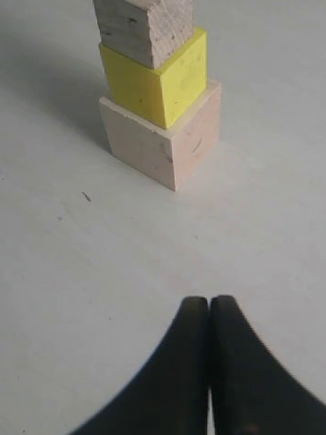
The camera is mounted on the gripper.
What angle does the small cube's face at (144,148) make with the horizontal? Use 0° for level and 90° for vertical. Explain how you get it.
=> Normal (right, down, forward): [-0.59, 0.72, -0.36]
Up: [-0.08, -0.49, -0.87]
Result: 90 deg
